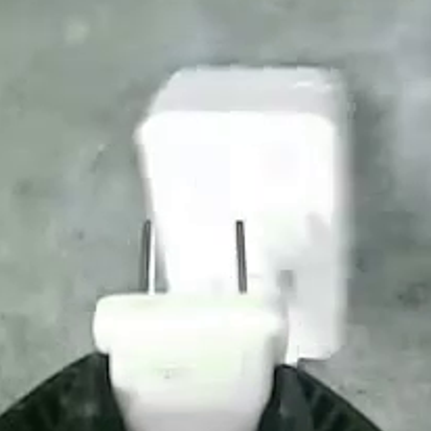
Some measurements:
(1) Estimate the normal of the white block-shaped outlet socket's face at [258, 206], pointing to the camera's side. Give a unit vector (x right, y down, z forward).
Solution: [-0.11, 0.49, -0.87]
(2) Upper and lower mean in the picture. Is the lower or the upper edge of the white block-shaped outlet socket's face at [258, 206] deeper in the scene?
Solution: the lower edge
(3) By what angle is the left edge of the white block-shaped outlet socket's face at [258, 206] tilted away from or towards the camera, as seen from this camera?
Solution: away from the camera by 5°
